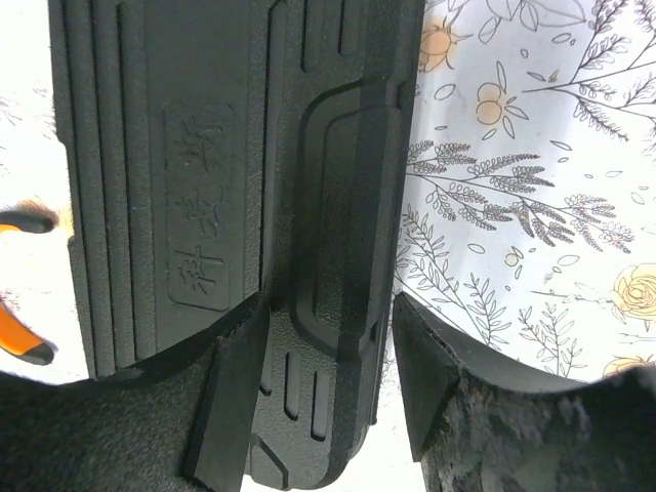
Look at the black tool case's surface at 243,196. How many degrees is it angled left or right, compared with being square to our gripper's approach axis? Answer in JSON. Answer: {"direction": "left", "degrees": 20}
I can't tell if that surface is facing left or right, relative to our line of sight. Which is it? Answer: left
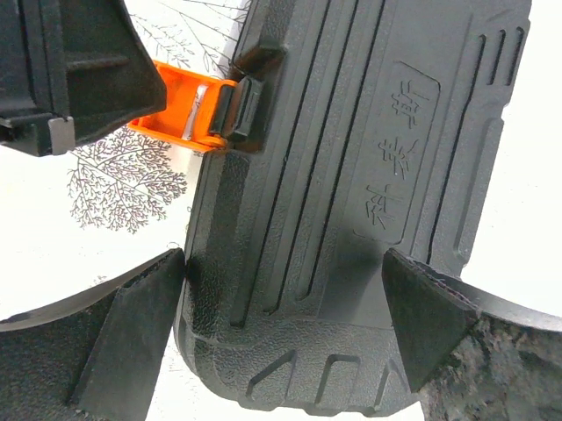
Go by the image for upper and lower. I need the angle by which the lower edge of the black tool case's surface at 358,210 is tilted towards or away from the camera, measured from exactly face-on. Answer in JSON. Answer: {"direction": "away", "degrees": 4}
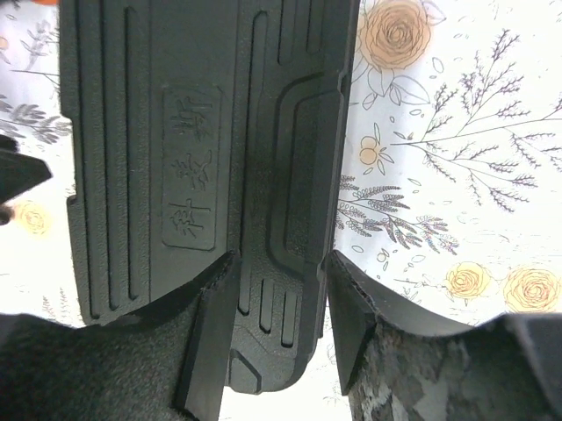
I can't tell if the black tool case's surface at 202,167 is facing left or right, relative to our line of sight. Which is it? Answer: left
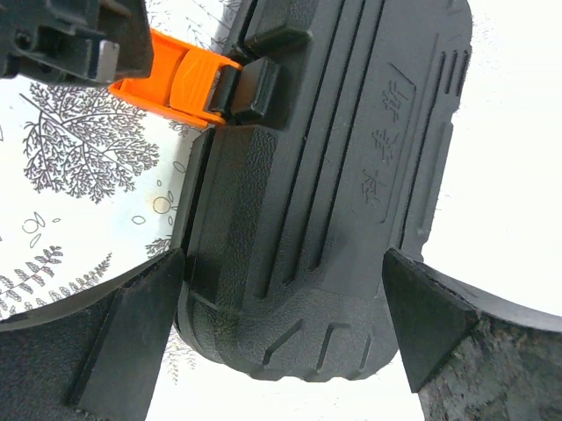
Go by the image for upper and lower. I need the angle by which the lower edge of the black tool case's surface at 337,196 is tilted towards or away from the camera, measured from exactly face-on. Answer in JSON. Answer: {"direction": "away", "degrees": 3}
